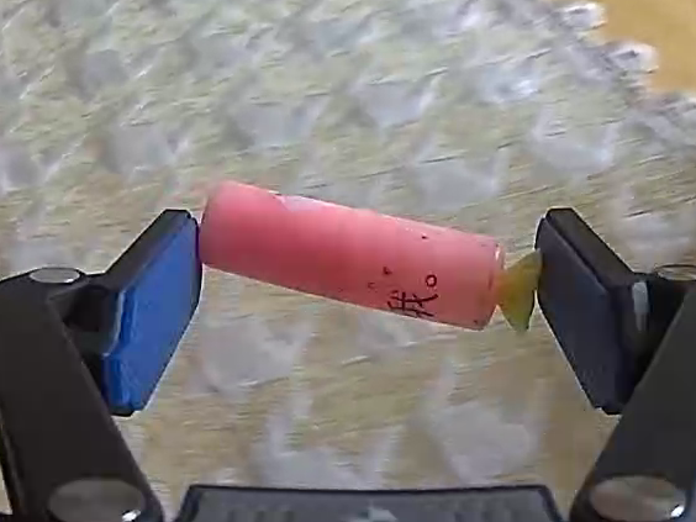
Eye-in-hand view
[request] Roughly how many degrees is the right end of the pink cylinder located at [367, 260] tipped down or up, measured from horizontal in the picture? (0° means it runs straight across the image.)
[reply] Down by 14°
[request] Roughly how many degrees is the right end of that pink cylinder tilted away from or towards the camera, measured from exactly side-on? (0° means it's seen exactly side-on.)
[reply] Towards the camera by 7°
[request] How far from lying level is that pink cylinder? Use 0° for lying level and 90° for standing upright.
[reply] 1°
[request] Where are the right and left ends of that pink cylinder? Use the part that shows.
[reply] [534, 298] and [201, 216]
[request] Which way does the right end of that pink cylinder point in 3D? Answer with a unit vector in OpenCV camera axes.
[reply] x=0.96, y=0.24, z=-0.13
